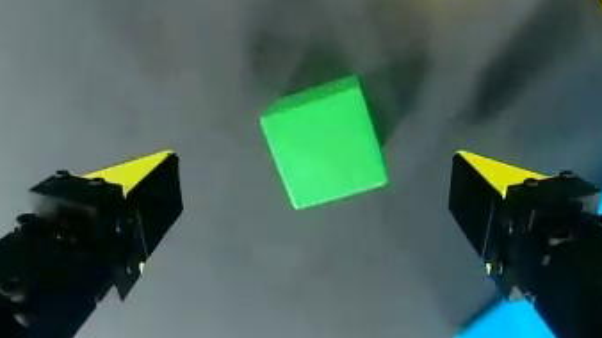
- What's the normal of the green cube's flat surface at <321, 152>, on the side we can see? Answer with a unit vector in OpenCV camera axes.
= [-0.14, 0.38, -0.91]
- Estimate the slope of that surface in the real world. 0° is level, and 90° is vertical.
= 1 deg
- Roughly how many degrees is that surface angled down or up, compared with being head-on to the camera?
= 20 deg down
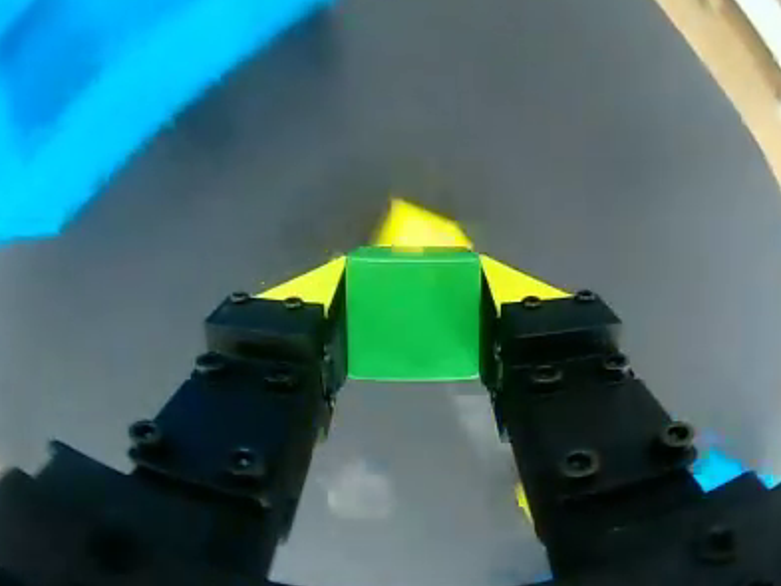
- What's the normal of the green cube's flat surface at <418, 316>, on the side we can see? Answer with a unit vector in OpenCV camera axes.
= [-0.05, 0.19, -0.98]
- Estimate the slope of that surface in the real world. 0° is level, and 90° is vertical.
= 5 deg
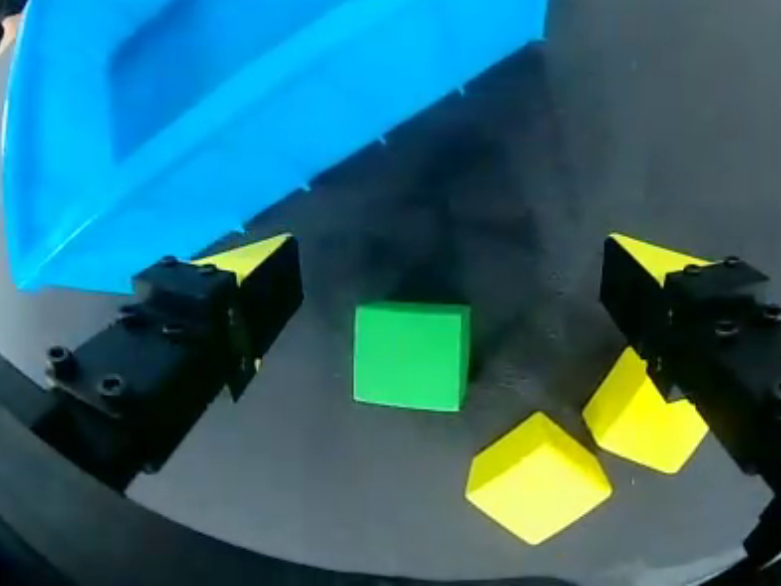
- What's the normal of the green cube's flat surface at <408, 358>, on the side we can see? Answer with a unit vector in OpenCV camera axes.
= [-0.27, 0.04, -0.96]
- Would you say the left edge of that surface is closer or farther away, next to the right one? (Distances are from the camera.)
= farther away
